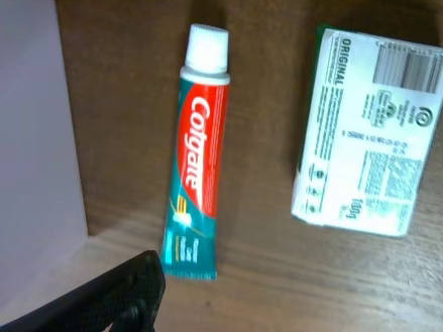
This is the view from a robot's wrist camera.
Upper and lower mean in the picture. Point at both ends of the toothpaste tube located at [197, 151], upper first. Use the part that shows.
[210, 26] and [184, 280]
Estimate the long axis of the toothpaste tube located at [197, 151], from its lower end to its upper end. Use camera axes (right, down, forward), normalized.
x=0.11, y=-0.87, z=-0.48
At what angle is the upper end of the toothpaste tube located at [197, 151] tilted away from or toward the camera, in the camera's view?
Toward by 31 deg
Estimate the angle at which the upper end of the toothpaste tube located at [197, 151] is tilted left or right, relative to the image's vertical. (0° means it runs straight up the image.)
Right by 6 deg
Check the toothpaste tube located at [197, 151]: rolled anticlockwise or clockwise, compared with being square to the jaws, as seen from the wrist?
Clockwise
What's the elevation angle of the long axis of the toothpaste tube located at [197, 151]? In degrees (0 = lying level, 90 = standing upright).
4 deg
